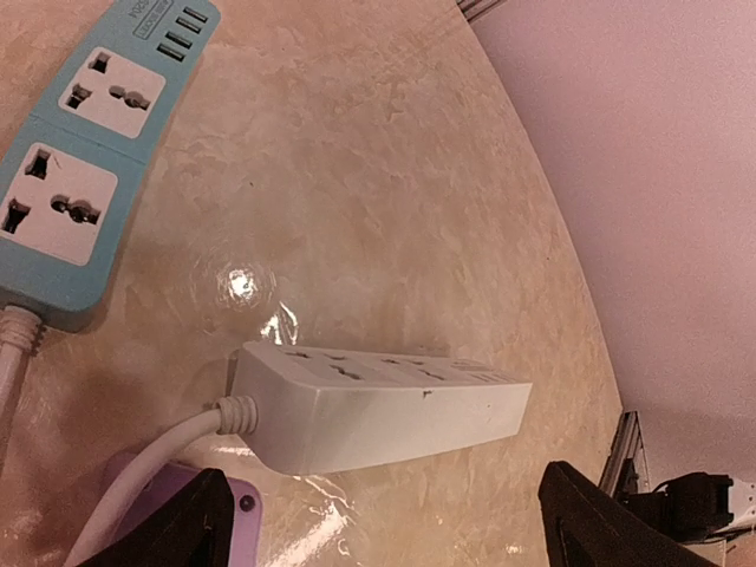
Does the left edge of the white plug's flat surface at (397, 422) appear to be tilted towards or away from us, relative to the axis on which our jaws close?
towards

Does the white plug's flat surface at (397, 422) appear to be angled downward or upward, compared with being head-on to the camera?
down

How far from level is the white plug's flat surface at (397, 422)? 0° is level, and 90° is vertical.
22°

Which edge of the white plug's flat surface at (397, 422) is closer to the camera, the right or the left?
left

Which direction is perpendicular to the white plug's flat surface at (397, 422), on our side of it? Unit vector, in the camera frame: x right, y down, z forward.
x=0.70, y=0.12, z=-0.70

